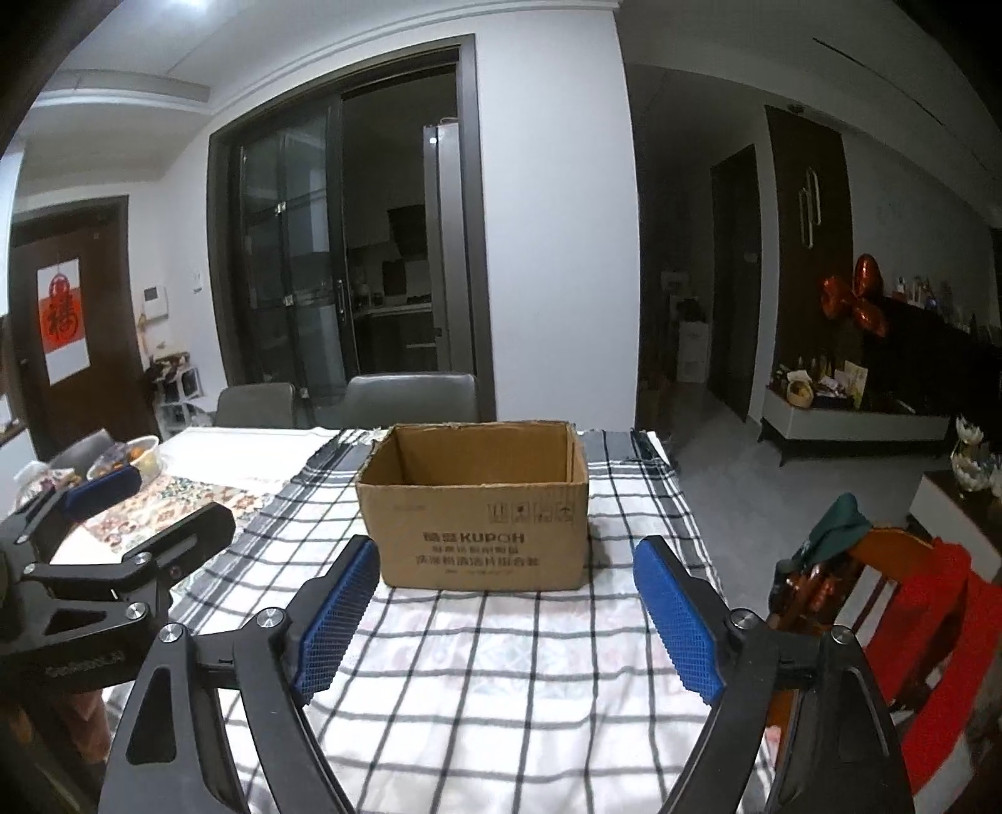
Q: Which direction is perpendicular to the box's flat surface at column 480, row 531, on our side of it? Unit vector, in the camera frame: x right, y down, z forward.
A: [-0.06, 0.39, -0.92]
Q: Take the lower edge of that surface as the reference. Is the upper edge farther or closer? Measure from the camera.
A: closer
